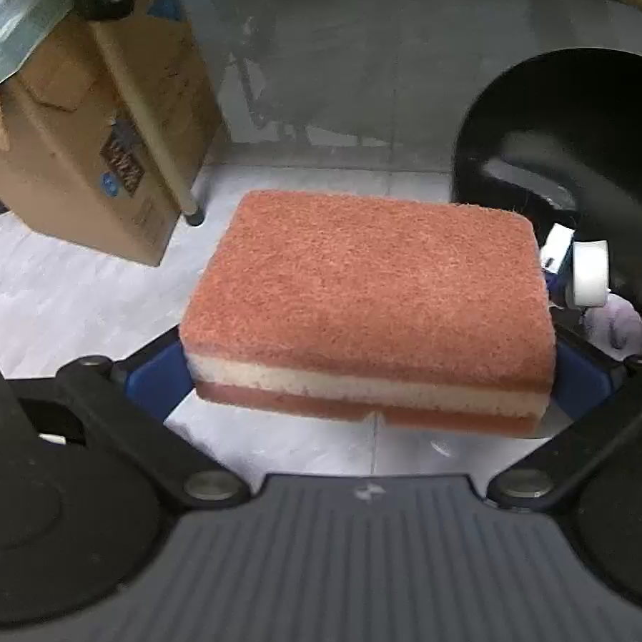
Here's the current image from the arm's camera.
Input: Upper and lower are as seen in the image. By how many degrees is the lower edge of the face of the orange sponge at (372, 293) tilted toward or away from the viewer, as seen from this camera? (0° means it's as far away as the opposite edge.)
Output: Toward the viewer by 42°
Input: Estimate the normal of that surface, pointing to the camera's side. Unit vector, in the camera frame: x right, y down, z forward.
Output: (-0.05, -0.63, -0.77)
